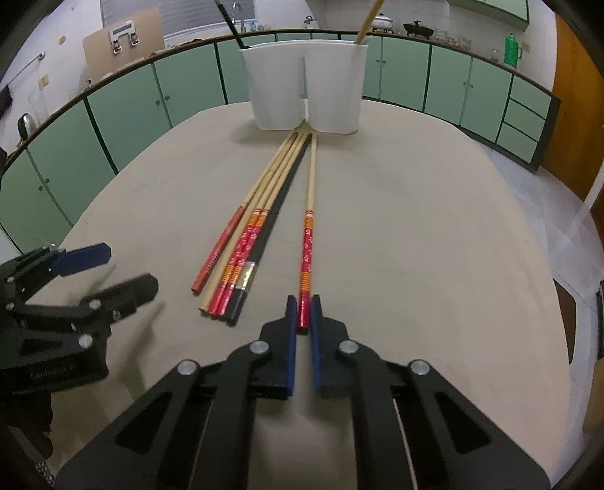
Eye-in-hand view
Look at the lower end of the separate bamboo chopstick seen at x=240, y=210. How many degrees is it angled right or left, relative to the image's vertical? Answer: Left by 32 deg
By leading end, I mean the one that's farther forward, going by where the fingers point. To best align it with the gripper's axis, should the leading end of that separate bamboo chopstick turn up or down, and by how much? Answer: Turn it down by 38 deg
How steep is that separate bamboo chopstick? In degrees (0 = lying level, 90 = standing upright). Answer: 0 deg
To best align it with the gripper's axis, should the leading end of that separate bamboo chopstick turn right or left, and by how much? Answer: Turn it left by 18 deg
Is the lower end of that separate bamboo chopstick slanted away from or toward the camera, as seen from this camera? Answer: Toward
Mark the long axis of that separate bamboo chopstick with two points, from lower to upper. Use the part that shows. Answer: x=194, y=293 and x=294, y=131
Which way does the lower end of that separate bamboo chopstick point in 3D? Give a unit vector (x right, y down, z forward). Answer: (-0.26, 0.76, -0.59)
